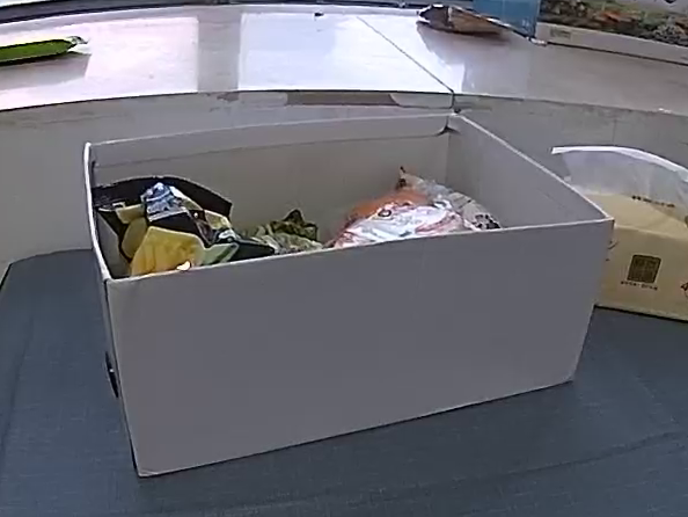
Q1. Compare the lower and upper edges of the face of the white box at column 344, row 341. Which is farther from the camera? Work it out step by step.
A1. Normal (right, down, forward): (0.36, 0.45, -0.82)
Result: the lower edge

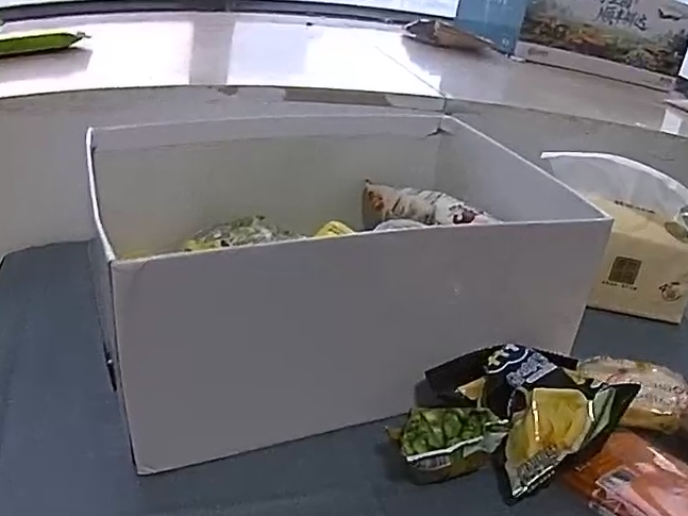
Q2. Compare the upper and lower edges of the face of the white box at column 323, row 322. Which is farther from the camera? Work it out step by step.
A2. Normal (right, down, forward): (0.39, 0.46, -0.80)
Result: the lower edge

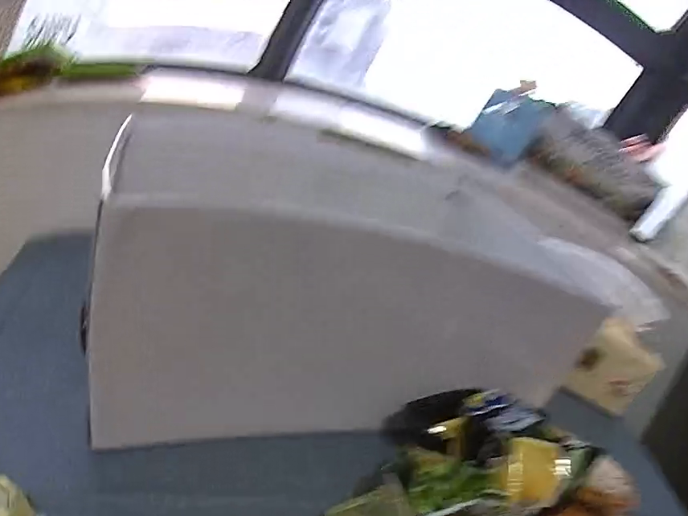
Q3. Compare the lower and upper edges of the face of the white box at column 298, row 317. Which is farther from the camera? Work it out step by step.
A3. Normal (right, down, forward): (0.33, 0.44, -0.83)
Result: the lower edge

